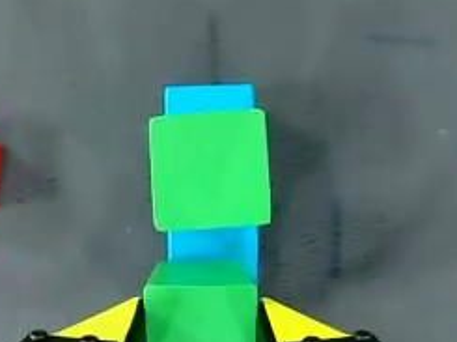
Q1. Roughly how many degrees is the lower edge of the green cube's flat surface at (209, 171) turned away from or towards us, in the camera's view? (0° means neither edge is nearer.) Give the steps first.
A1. Normal (right, down, forward): x=0.02, y=0.01, z=-1.00
Result: 0 degrees.

